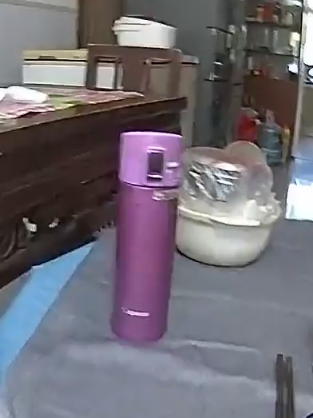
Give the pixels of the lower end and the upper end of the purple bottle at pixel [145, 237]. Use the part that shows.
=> [138, 342] and [151, 131]
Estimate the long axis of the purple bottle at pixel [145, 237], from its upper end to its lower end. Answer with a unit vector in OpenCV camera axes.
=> (-0.07, 0.94, 0.33)
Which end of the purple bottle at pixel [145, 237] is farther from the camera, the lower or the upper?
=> Lower
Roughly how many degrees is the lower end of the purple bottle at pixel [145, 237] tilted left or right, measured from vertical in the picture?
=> 4° left
